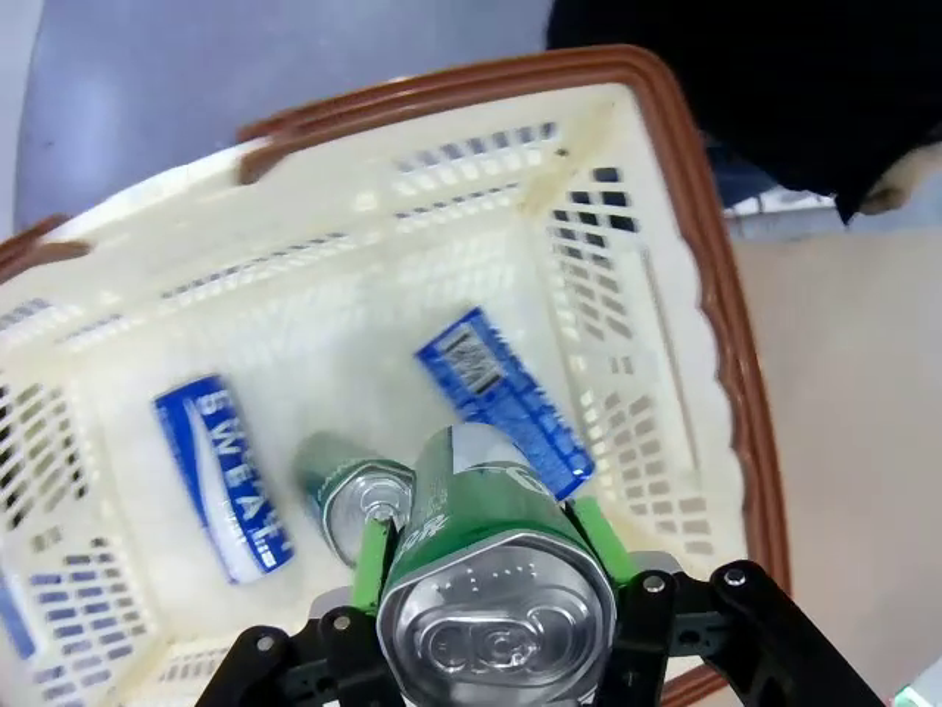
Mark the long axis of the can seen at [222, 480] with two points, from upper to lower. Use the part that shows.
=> [185, 383] and [265, 575]
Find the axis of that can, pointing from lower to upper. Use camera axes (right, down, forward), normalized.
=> [-0.35, -0.94, -0.01]
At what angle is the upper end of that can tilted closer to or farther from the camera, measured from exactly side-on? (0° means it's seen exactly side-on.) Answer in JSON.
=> {"direction": "closer", "degrees": 3}
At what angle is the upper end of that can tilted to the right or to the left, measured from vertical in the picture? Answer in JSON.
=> {"direction": "left", "degrees": 23}
